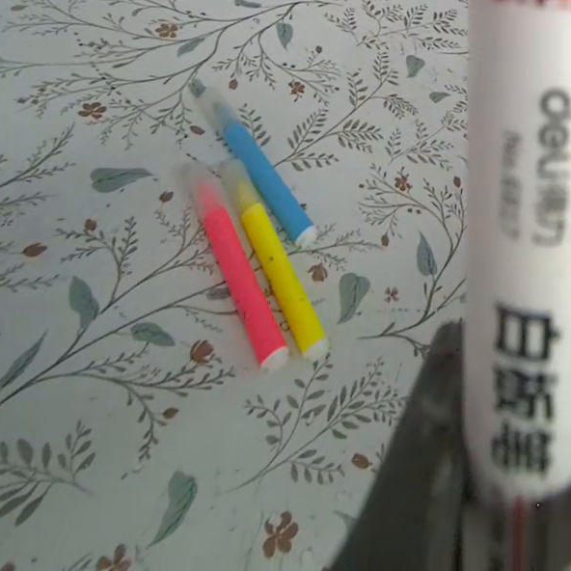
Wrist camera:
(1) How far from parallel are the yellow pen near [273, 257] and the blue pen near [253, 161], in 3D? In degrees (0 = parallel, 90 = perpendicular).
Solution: 7 deg
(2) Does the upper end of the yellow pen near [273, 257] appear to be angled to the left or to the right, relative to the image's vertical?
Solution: to the left
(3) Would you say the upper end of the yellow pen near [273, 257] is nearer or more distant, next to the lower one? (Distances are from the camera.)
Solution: more distant
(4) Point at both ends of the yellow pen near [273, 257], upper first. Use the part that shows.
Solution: [229, 162] and [317, 355]
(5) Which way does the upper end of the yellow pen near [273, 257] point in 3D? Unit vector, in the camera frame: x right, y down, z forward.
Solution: (-0.44, -0.80, 0.40)
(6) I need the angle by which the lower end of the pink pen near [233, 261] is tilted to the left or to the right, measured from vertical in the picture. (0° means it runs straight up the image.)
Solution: to the right by 22 deg
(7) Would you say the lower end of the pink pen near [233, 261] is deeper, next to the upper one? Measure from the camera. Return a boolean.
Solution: false
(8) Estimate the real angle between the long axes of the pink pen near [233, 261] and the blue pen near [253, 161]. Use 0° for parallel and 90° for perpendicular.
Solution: 8 deg
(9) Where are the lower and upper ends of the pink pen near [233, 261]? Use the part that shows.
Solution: [276, 366] and [192, 160]
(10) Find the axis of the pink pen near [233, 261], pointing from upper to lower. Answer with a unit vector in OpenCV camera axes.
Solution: (0.43, 0.81, -0.41)
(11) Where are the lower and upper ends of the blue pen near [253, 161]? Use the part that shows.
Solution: [310, 243] and [194, 77]
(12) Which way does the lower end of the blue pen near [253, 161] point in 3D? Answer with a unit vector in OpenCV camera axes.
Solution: (0.55, 0.74, -0.39)
